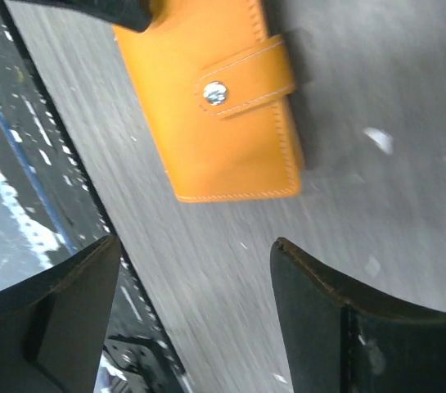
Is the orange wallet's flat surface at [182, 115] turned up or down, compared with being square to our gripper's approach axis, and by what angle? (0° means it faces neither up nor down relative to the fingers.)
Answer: up by 19 degrees
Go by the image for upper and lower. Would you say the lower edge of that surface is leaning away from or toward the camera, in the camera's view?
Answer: away from the camera
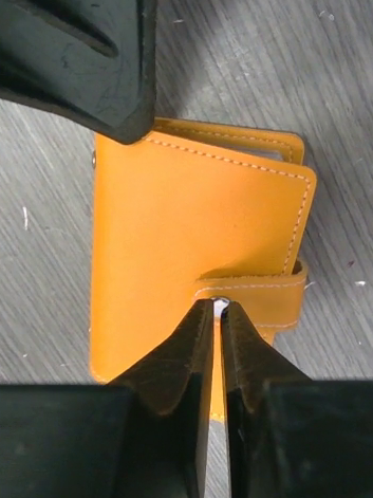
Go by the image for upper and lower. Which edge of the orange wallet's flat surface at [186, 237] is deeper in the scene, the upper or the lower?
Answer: the lower edge
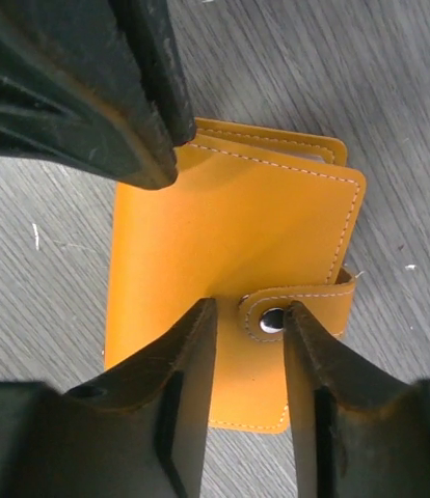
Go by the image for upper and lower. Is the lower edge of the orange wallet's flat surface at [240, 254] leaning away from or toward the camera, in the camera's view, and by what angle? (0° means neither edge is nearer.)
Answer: away from the camera by 20 degrees
